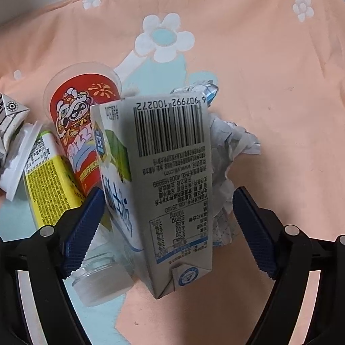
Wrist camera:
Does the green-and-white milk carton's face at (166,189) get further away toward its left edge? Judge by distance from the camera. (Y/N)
N
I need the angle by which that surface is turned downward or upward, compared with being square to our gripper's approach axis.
Up by 8 degrees
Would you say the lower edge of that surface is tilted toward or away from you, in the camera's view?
Away
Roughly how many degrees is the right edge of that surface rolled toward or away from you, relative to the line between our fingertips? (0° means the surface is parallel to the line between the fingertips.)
Away by 27 degrees
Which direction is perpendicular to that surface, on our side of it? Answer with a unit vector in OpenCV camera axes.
x=0.48, y=0.26, z=-0.84
